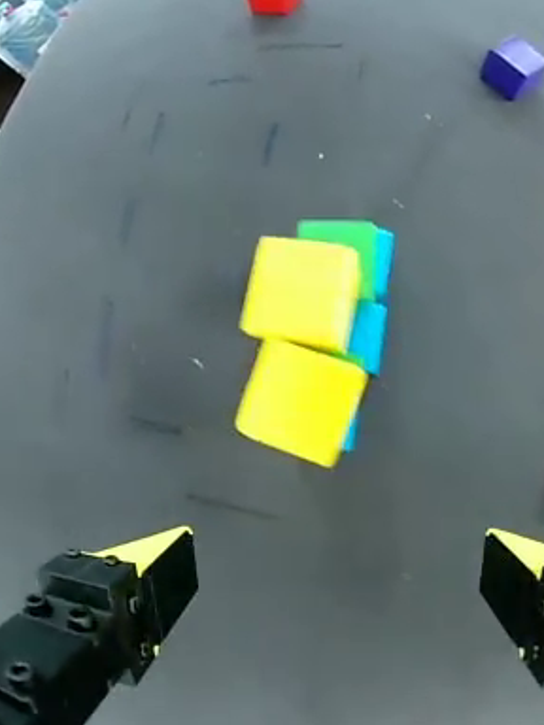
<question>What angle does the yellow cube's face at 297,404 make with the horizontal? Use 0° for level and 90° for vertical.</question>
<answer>0 degrees</answer>
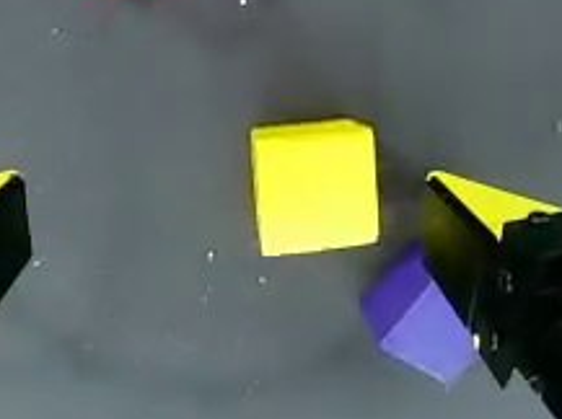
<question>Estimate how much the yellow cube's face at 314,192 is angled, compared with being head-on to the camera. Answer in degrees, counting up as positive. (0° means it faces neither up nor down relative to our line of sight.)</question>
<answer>-14</answer>
